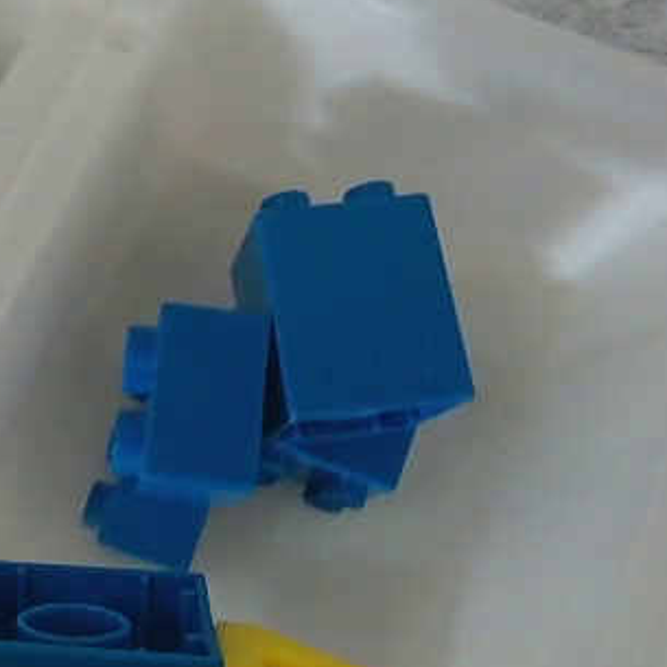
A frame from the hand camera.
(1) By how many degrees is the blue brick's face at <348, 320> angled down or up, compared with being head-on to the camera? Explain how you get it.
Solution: Normal (right, down, forward): x=0.24, y=-0.27, z=-0.93
Result: Up by 17°
